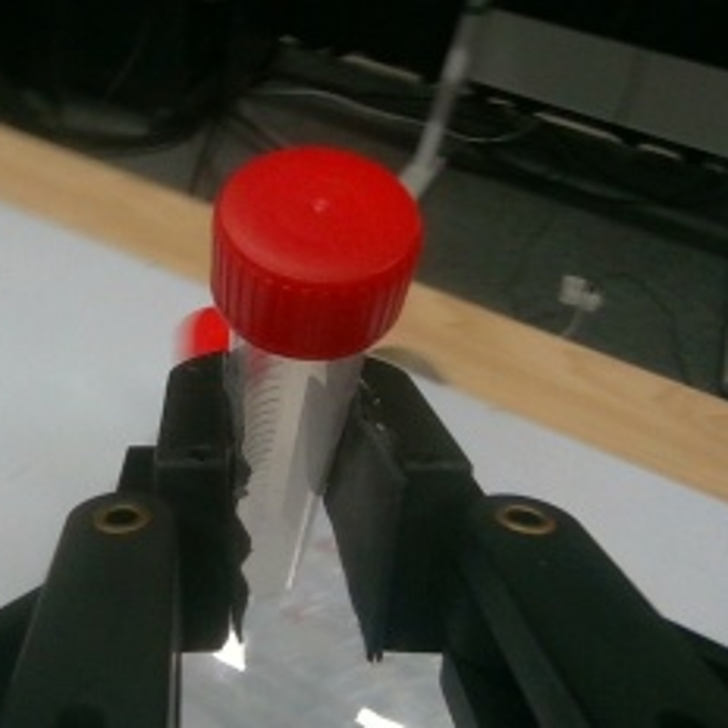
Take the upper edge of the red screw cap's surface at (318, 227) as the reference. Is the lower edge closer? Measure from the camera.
yes
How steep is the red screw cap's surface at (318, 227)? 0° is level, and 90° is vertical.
13 deg
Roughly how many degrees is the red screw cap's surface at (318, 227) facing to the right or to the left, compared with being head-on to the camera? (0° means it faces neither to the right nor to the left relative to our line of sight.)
6 deg right
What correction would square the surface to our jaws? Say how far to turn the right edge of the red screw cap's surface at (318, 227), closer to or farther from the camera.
turn it 3 deg farther from the camera
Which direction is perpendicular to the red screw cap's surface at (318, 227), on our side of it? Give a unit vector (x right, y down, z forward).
(0.14, -0.53, -0.84)
